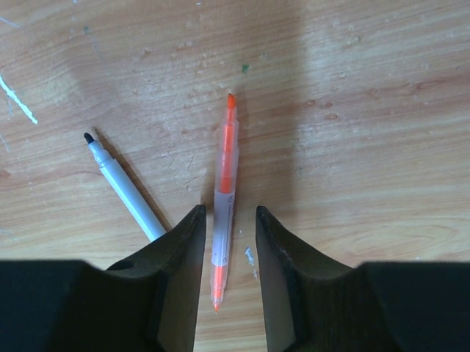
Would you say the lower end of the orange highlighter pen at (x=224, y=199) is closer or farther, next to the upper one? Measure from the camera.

Farther

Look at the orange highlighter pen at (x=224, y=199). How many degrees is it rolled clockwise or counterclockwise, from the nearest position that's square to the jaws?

Clockwise by 5 deg

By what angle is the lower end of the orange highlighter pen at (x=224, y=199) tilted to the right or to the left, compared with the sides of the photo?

To the left by 4 deg

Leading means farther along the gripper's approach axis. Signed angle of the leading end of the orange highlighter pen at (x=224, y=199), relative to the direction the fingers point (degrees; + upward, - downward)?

66

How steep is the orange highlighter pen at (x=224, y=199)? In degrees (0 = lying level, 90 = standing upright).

2 deg

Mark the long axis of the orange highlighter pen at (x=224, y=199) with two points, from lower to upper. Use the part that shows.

(x=216, y=311) and (x=232, y=94)

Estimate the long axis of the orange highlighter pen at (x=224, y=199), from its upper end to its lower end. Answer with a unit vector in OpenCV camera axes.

x=-0.08, y=0.89, z=0.44

